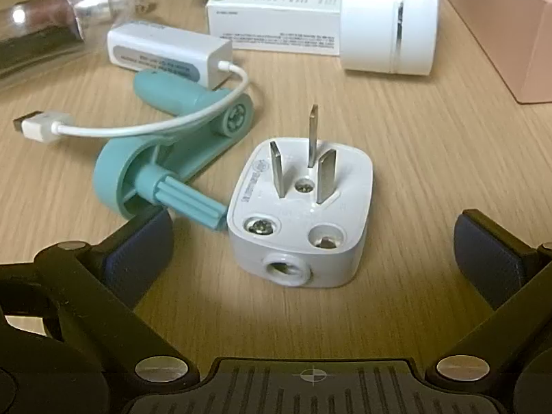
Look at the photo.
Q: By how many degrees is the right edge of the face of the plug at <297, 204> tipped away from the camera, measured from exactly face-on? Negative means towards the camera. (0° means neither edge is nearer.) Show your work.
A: Normal (right, down, forward): x=-0.04, y=-0.63, z=-0.78
Result: -1
